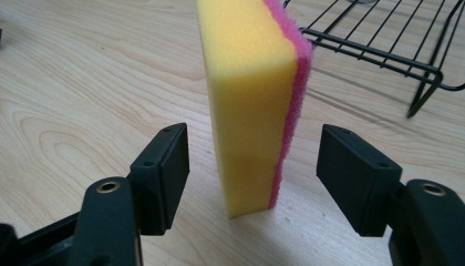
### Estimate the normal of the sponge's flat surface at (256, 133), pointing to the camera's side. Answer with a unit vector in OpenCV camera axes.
[0.17, 0.77, -0.62]

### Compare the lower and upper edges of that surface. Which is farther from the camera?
the lower edge

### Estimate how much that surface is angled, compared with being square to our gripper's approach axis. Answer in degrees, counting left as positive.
-12

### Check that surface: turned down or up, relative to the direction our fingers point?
down

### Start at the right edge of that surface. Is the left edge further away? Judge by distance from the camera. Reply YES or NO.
NO

